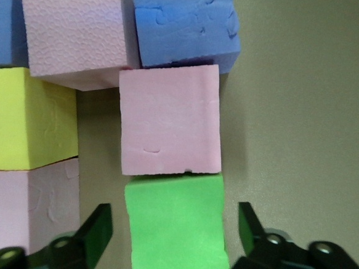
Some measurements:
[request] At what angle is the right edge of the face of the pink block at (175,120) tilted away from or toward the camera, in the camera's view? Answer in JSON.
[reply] {"direction": "toward", "degrees": 7}
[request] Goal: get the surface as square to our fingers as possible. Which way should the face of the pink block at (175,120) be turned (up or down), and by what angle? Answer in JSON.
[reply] {"turn": "down", "degrees": 8}
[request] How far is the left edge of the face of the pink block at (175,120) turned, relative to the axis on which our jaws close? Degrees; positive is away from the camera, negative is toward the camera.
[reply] 3
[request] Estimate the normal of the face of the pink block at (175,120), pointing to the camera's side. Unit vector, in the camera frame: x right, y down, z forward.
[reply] x=-0.10, y=0.04, z=-0.99
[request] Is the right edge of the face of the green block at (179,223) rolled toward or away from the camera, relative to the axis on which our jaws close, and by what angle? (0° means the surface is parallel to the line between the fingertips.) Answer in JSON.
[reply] {"direction": "toward", "degrees": 2}
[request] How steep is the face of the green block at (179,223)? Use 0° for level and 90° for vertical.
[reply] 1°
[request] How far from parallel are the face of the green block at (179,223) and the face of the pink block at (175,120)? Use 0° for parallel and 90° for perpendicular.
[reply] 1°
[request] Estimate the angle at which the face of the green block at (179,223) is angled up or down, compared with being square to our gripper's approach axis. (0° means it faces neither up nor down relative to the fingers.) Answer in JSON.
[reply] {"direction": "up", "degrees": 8}
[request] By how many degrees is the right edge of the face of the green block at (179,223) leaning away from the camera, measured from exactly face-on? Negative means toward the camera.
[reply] -4
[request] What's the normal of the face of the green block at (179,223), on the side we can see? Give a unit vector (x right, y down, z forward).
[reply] x=-0.07, y=0.03, z=-1.00
